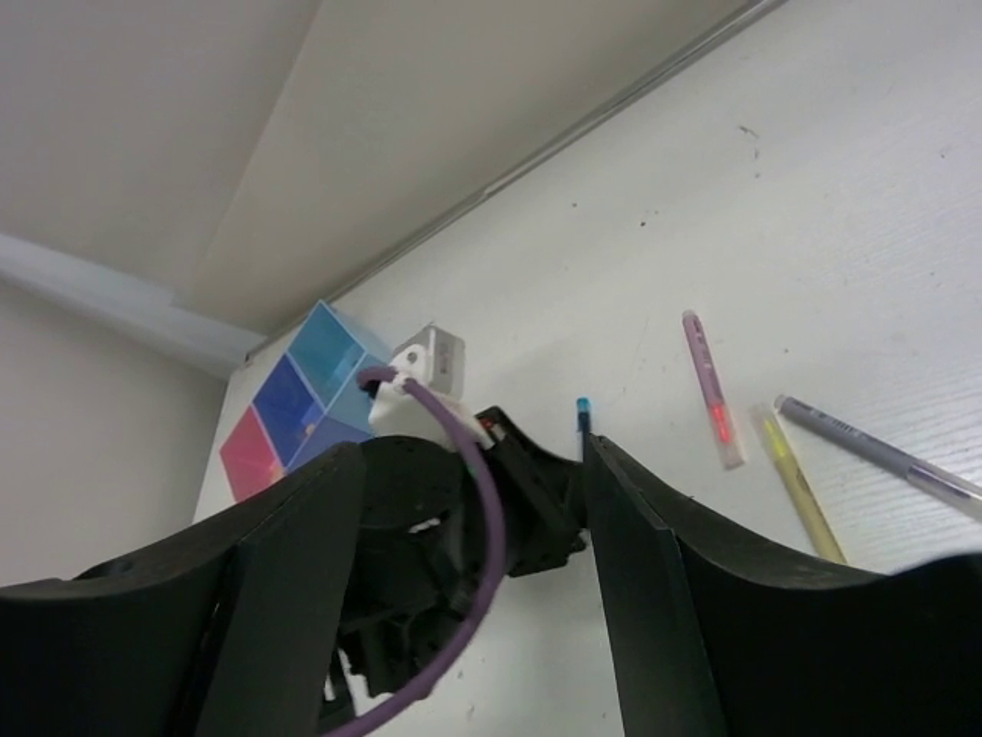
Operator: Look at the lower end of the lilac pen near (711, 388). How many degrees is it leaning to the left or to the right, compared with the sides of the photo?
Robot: right by 17°
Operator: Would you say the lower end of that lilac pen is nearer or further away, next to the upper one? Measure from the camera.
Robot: nearer
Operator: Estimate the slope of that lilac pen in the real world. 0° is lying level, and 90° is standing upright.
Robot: 2°
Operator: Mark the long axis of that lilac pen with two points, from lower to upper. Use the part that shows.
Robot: (734, 468) and (687, 310)
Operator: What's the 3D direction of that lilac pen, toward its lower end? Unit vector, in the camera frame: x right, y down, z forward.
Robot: x=0.06, y=0.83, z=-0.55
